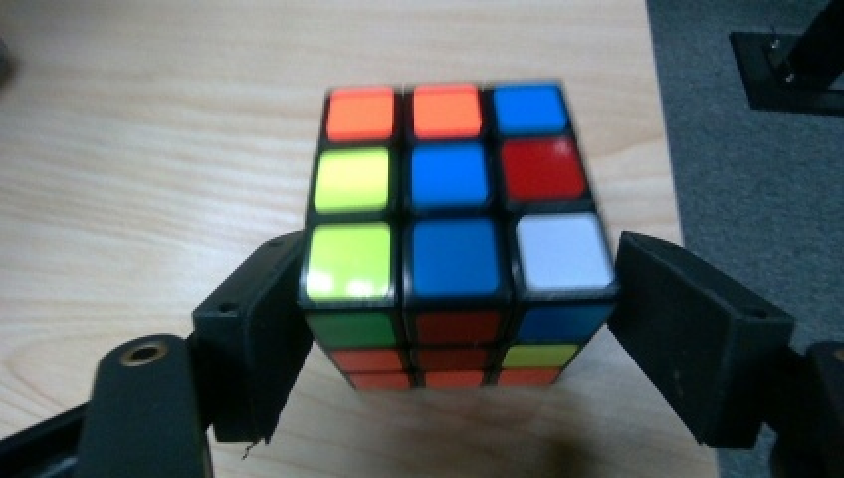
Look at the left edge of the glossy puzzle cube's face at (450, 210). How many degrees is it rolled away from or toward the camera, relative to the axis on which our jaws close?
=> 4° away
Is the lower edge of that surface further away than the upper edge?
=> no
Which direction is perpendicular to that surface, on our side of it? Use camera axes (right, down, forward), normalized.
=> [-0.05, -0.46, -0.89]
